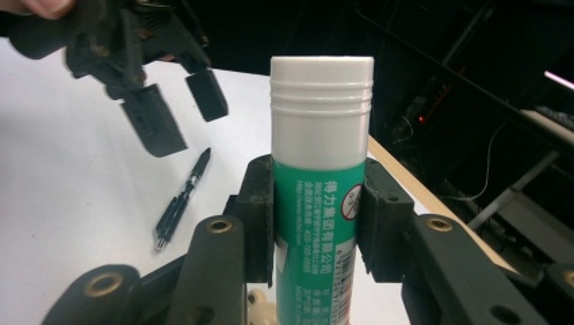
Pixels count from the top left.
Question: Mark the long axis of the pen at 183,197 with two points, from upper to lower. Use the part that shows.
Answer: 210,149 and 153,249

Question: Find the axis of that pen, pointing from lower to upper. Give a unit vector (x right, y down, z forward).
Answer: [0.10, -0.58, 0.81]

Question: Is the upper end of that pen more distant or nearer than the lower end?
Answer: more distant

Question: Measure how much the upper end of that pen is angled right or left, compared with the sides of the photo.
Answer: 30° right

